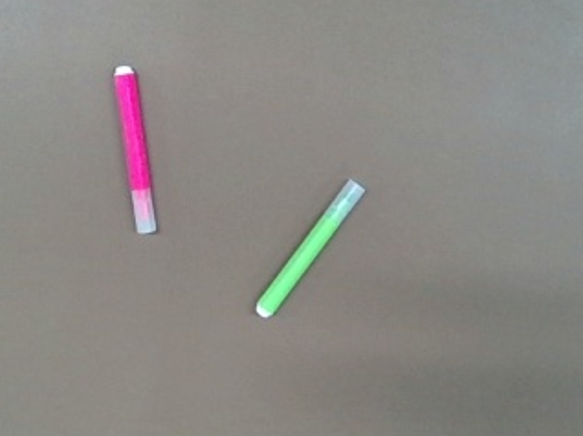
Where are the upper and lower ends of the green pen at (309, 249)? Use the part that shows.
(357, 183) and (260, 315)
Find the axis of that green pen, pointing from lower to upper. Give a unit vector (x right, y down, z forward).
x=0.58, y=-0.81, z=-0.07
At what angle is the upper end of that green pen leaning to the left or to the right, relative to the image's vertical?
36° right
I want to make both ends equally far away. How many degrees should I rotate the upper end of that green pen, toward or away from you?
turn it 5° away from me
